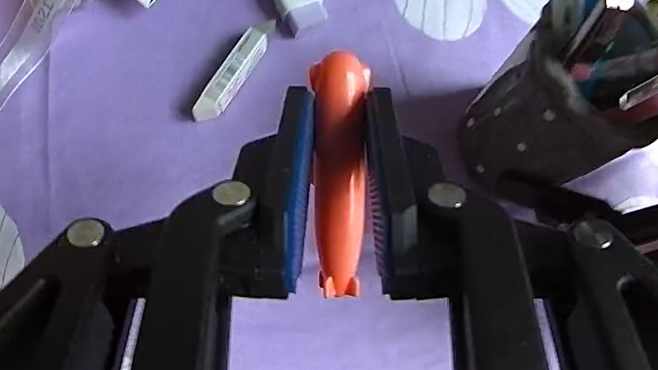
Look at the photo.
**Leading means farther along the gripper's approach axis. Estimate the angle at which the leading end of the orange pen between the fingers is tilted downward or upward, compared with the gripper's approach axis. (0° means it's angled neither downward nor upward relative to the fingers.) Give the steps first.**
Ends: upper [340, 50]; lower [339, 298]
Axis, lower to upper (right, down, forward): x=0.01, y=-0.99, z=-0.15
Fingers: x=0.02, y=-0.64, z=0.77
Result: 59° up

